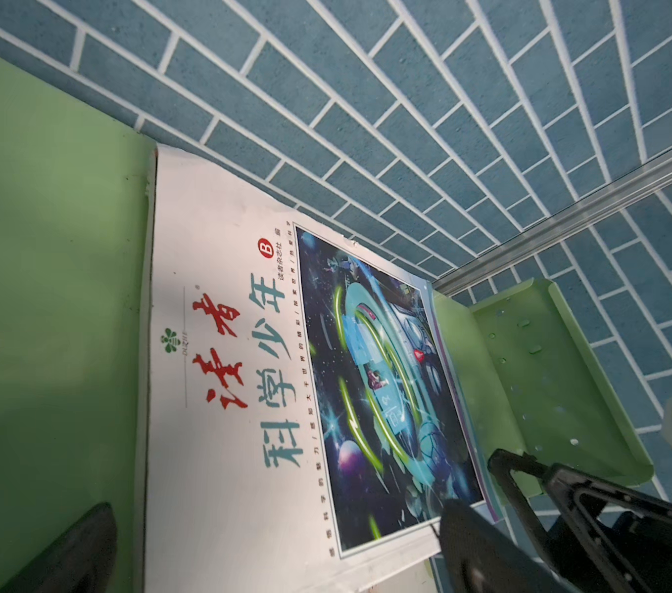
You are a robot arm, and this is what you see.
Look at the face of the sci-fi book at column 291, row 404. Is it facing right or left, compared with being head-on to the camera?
Right

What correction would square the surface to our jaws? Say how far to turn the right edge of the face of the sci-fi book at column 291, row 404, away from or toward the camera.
Turn it toward the camera by 38°

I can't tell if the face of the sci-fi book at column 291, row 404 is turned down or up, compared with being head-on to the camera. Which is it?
Up

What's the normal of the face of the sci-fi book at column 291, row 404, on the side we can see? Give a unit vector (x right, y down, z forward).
x=0.73, y=-0.44, z=-0.53

